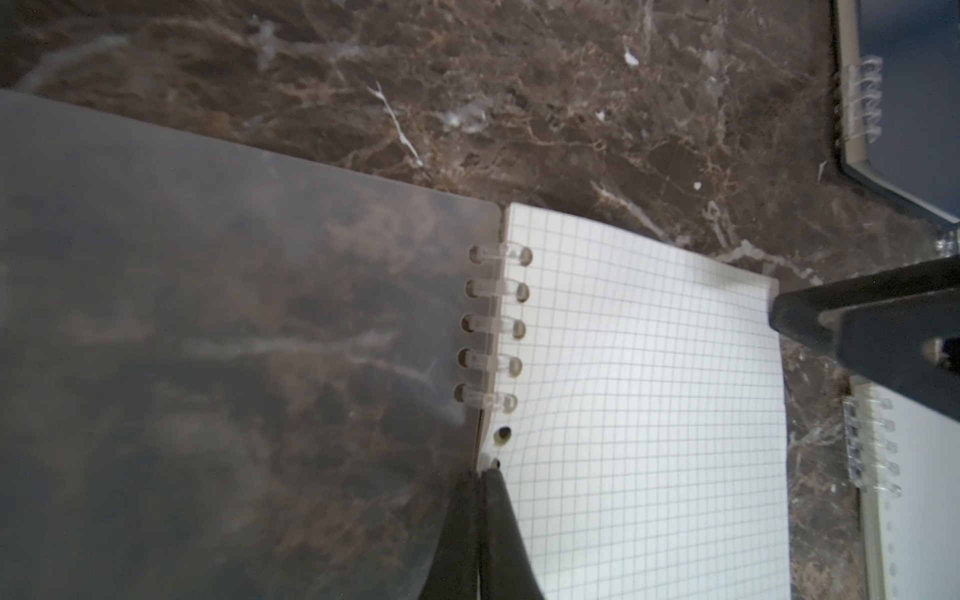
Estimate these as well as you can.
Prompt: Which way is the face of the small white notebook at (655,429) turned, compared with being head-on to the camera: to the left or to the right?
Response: Right.

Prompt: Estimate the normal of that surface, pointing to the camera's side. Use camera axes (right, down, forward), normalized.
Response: (0.36, -0.07, -0.93)

